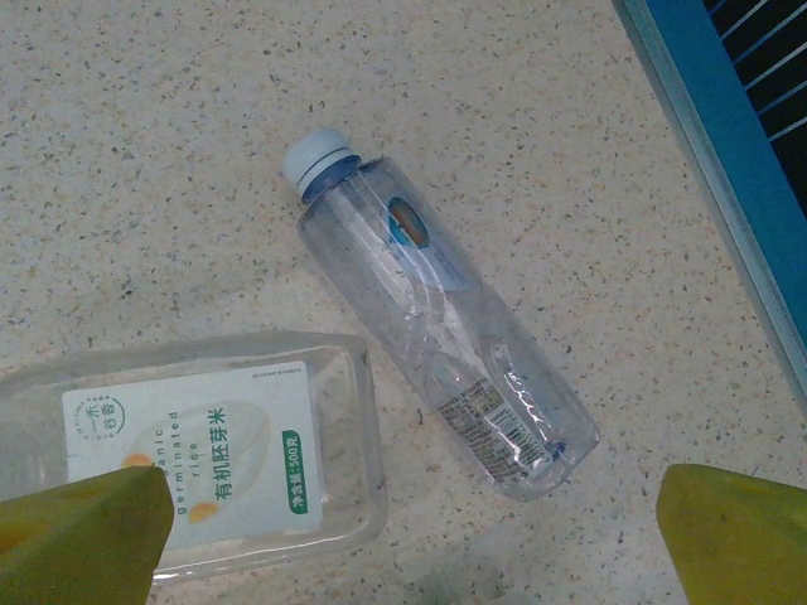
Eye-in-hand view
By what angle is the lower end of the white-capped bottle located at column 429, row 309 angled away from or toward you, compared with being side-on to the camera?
Toward by 5°

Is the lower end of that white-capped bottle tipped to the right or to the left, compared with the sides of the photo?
Right

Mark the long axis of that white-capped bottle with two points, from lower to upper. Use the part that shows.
column 563, row 480 and column 299, row 142

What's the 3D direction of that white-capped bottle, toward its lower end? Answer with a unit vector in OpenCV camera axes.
(0.61, 0.78, -0.11)

